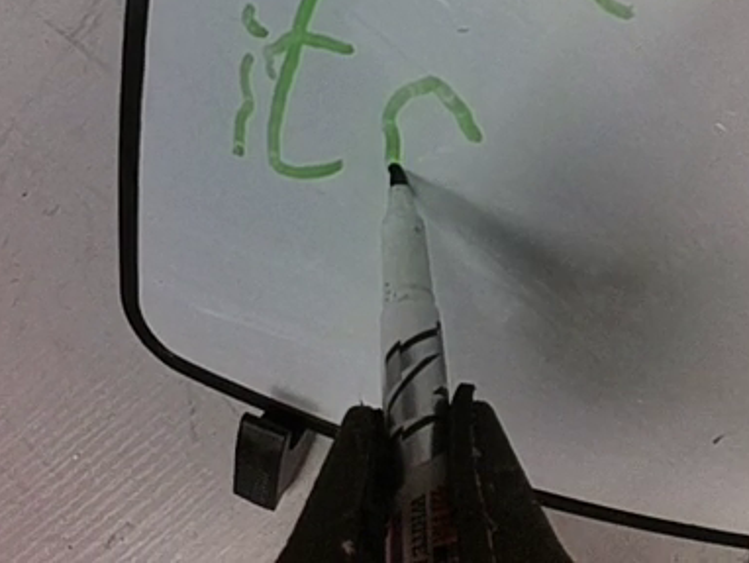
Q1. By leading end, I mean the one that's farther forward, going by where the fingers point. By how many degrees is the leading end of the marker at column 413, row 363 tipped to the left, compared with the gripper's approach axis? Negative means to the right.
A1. 4

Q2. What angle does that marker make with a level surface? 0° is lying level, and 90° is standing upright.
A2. 31°

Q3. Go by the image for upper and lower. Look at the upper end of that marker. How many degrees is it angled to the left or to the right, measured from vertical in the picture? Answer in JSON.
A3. {"direction": "left", "degrees": 5}

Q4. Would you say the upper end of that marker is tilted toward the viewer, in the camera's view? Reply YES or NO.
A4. NO

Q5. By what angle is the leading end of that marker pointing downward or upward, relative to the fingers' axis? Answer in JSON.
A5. {"direction": "down", "degrees": 1}

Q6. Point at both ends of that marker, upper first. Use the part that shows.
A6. column 395, row 165 and column 431, row 562

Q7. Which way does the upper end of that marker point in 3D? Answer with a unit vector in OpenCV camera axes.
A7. [-0.02, -0.66, 0.75]

